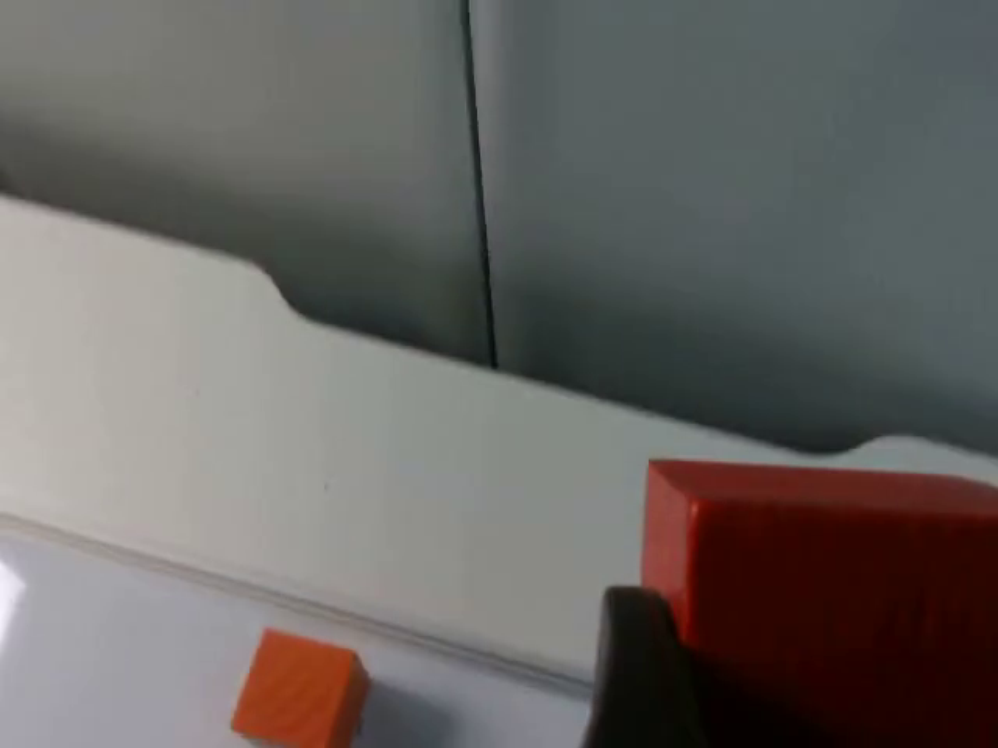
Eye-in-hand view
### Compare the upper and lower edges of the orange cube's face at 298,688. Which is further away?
The upper edge

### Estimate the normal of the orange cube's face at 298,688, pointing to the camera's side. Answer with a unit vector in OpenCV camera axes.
(-0.02, -0.52, -0.86)

